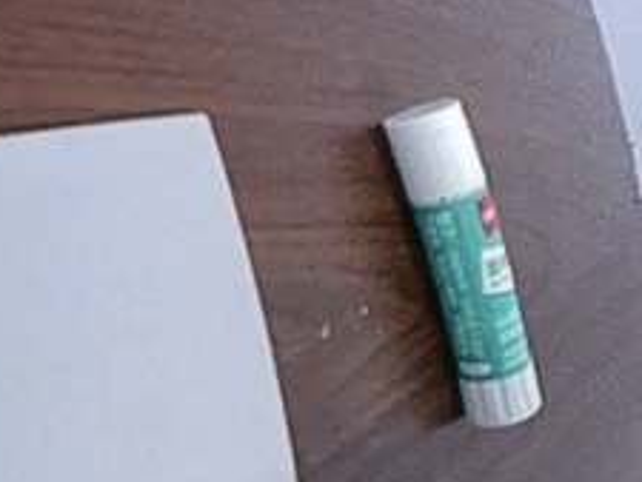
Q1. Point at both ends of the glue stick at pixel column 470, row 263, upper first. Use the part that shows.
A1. column 422, row 105 and column 505, row 425

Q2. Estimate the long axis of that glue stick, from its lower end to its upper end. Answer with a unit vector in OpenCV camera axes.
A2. (-0.29, -0.94, -0.19)

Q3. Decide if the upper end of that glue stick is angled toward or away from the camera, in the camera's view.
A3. Toward.

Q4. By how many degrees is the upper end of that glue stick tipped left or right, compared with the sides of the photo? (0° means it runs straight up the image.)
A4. Left by 15 degrees.

